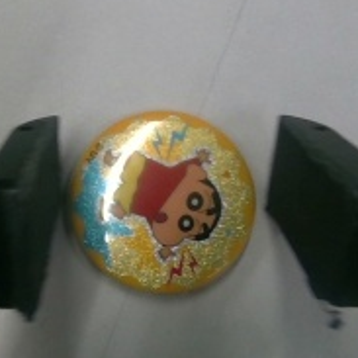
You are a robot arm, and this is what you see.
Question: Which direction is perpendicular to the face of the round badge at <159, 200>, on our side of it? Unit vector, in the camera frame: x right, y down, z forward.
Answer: x=0.11, y=-0.21, z=-0.97

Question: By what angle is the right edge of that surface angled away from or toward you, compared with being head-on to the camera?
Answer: 4 degrees away from me

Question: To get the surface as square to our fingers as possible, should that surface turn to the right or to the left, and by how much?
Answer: turn it 1 degree to the left

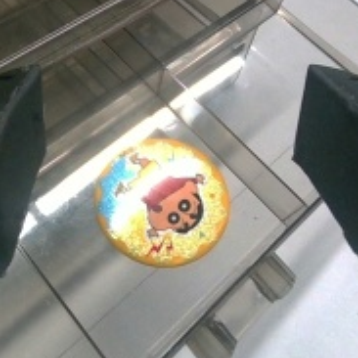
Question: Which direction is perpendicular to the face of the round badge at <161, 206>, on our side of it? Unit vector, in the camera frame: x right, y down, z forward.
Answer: x=0.17, y=-0.40, z=-0.90

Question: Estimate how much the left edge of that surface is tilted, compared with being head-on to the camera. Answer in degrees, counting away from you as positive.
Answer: -8

